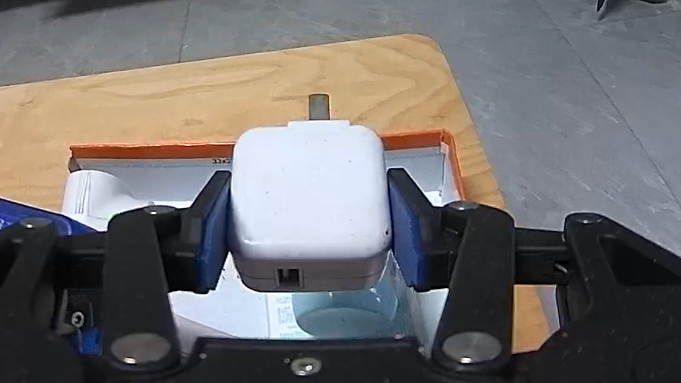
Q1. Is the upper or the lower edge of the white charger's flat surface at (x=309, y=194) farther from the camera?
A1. Upper.

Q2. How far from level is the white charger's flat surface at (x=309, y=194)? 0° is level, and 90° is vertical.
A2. 7°.

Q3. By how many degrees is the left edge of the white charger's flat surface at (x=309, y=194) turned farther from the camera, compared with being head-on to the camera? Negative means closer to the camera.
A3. 5

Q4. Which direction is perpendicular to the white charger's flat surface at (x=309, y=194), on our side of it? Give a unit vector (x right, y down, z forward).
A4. x=-0.03, y=-0.55, z=-0.83

